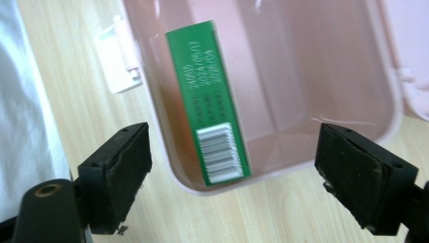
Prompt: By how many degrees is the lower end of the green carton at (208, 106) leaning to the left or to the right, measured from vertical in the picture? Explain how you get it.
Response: Ends: lower (228, 183); upper (188, 25)
Result: 14° right.

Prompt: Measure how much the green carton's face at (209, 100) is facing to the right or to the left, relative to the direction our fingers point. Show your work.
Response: Normal (right, down, forward): (0.01, 0.04, -1.00)
Fingers: (-0.01, -0.31, 0.95)
Result: 0°.

